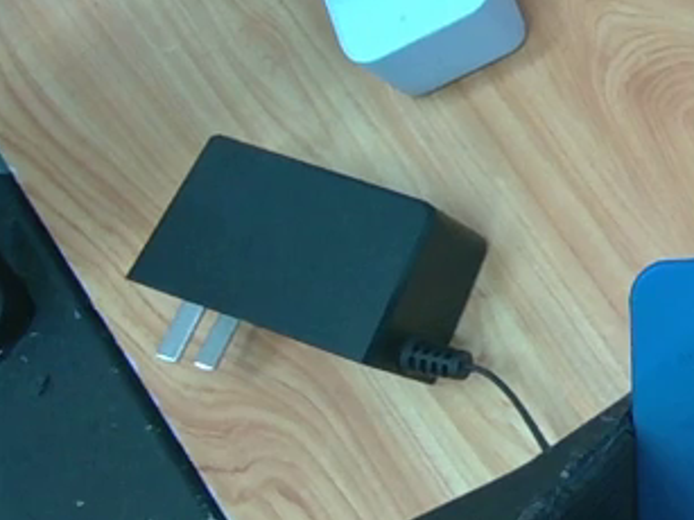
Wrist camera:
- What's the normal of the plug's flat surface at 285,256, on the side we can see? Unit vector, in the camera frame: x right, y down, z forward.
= x=-0.54, y=-0.28, z=-0.79
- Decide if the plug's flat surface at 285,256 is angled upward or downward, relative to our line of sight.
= upward
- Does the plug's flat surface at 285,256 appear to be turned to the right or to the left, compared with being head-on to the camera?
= to the left
